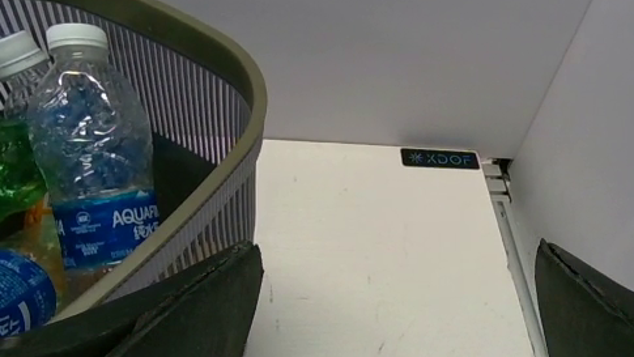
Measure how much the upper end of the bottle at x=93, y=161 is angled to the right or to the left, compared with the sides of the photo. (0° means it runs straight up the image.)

7° to the left

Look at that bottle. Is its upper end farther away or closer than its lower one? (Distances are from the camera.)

Farther away

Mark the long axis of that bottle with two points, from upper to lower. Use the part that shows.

x=77, y=23 and x=108, y=291

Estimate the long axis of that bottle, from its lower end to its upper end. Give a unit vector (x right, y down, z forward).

(-0.12, -0.99, 0.09)

